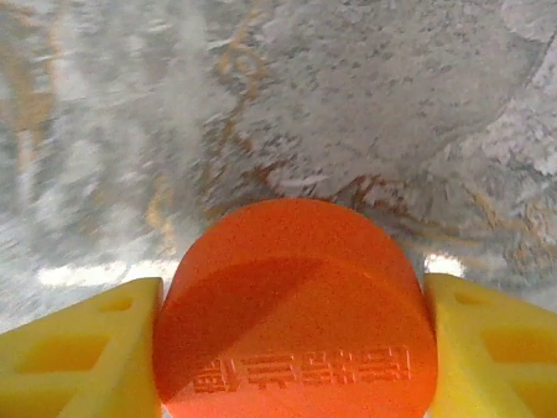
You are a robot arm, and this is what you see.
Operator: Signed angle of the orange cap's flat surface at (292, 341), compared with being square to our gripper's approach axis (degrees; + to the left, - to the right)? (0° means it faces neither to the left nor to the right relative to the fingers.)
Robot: 1
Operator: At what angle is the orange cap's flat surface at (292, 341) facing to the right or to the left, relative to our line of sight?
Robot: 1° left
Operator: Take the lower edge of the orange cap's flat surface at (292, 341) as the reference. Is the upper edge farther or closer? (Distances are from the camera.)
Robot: closer
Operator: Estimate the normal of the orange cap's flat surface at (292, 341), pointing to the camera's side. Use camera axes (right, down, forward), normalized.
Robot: (-0.04, 0.46, -0.89)
